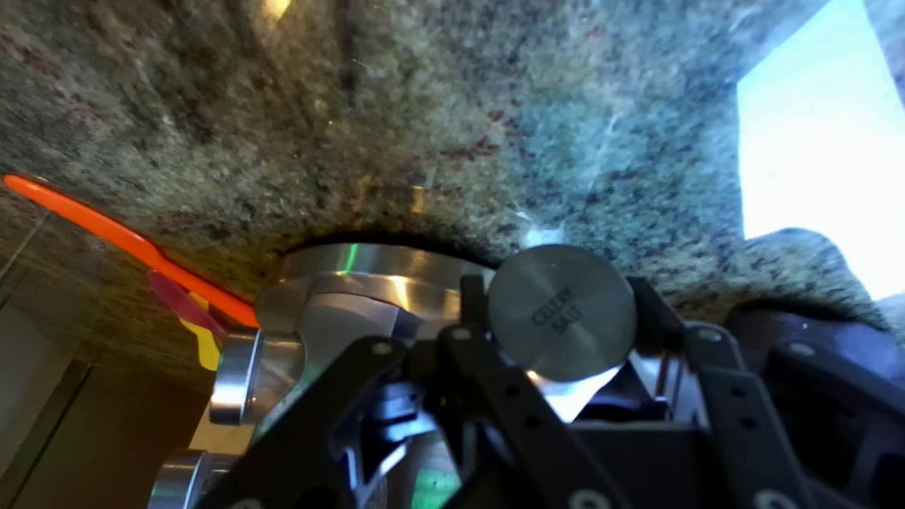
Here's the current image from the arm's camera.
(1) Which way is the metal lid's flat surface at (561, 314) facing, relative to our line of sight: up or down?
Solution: up
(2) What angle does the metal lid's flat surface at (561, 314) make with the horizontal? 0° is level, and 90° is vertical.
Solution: 79 degrees
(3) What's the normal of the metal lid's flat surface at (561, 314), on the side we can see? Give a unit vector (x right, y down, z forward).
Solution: (0.02, -0.35, -0.94)
